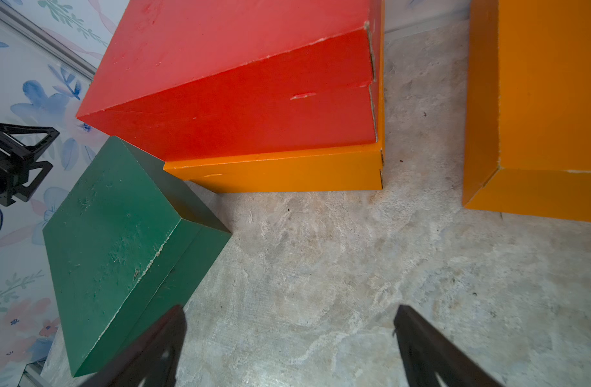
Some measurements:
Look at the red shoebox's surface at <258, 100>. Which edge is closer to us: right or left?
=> Right.
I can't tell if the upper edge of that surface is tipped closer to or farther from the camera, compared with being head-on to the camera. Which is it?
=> Closer.
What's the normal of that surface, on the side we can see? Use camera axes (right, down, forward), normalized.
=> x=-0.14, y=0.95, z=-0.28
